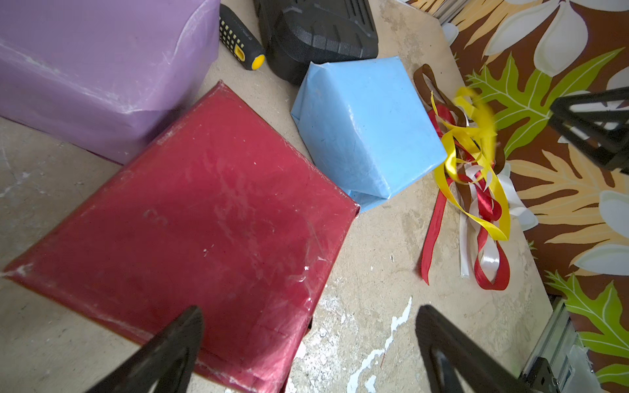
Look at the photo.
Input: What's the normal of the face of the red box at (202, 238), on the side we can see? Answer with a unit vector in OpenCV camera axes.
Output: x=0.47, y=-0.25, z=-0.85
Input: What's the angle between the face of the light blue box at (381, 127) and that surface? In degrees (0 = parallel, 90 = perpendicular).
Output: 1 degree
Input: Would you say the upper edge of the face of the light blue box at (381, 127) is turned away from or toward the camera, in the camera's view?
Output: Away from the camera
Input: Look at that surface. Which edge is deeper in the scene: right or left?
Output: The right edge
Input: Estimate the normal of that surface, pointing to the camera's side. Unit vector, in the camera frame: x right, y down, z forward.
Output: x=0.49, y=-0.24, z=-0.84
